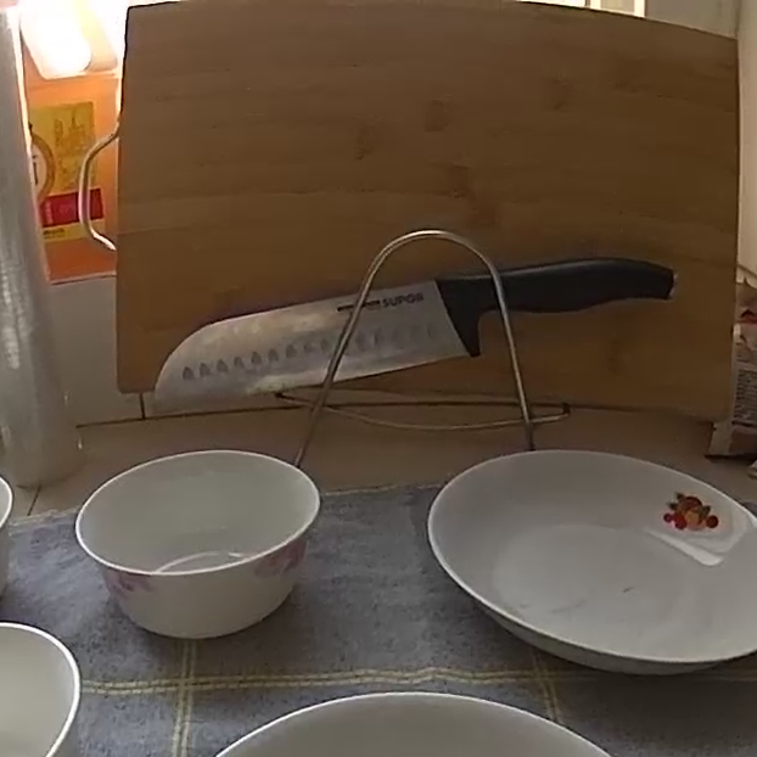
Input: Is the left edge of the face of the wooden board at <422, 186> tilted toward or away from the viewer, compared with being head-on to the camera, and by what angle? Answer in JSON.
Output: {"direction": "toward", "degrees": 2}
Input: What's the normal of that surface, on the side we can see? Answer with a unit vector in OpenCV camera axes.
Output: x=-0.01, y=0.01, z=-1.00
